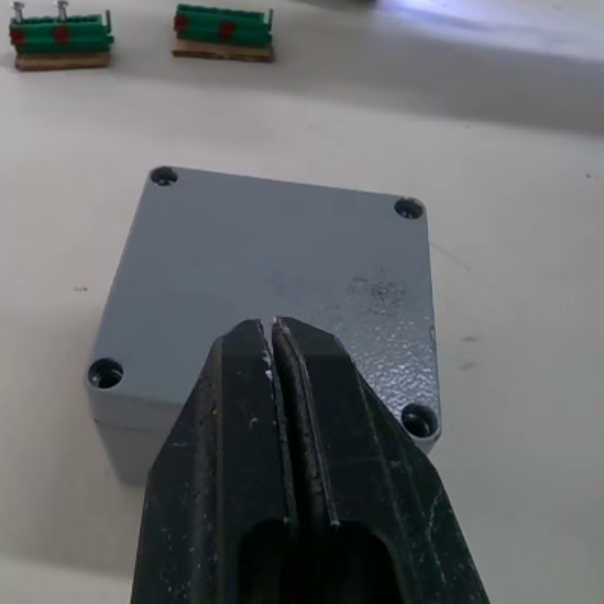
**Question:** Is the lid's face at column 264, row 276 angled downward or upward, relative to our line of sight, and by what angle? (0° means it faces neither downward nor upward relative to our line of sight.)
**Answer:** Up by 40 degrees

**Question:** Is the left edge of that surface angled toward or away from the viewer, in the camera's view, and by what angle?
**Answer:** Toward by 4 degrees

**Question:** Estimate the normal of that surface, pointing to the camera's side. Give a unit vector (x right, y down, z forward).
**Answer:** (0.11, -0.61, -0.79)

